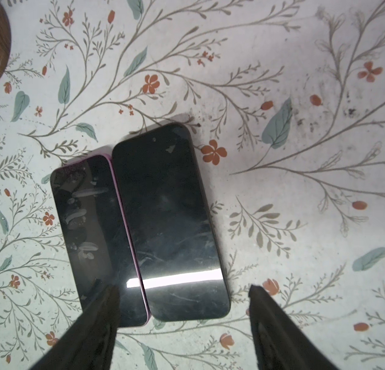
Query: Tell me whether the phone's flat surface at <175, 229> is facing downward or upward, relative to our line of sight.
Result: down
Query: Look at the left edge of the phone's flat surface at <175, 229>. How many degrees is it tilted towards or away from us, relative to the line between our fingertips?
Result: away by 17 degrees
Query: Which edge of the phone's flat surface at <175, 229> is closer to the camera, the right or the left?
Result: right
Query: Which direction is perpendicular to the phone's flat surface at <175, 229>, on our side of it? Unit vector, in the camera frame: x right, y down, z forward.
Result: x=-0.24, y=0.10, z=-0.97
